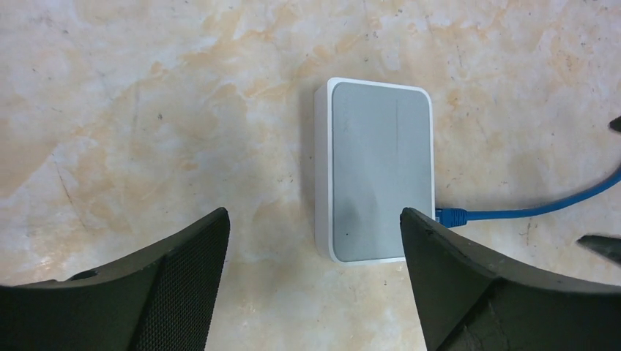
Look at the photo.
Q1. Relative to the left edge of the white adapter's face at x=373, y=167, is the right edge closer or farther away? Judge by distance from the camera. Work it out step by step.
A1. Normal (right, down, forward): [0.31, -0.05, -0.95]
Result: Farther away.

